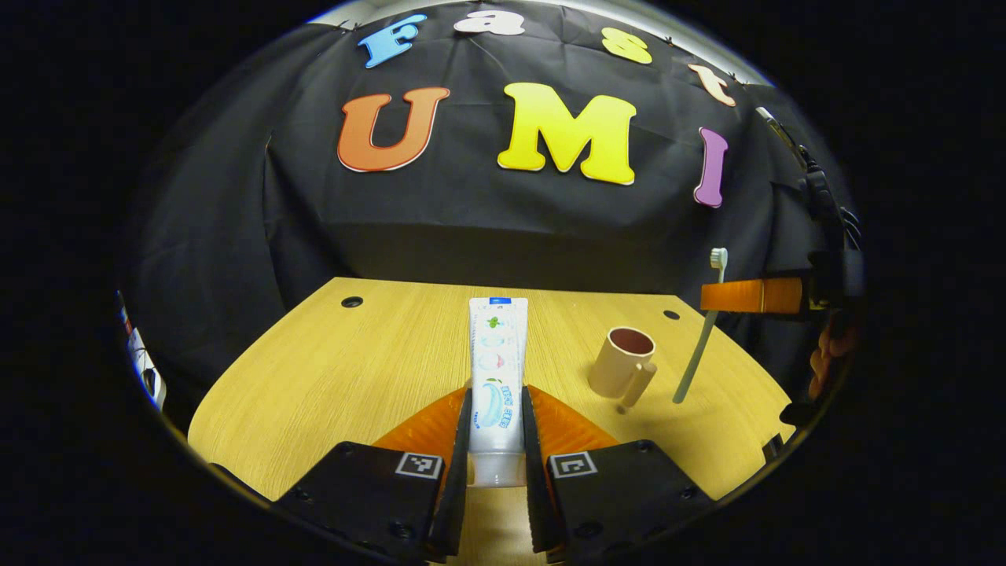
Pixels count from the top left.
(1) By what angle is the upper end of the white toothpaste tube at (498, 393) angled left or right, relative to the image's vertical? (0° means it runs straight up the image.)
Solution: Right by 2°
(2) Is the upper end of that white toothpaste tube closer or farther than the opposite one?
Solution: Farther
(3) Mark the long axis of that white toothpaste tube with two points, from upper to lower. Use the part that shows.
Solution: (501, 297) and (495, 487)
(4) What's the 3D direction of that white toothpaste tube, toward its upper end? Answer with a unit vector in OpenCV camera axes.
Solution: (0.02, -0.73, 0.68)
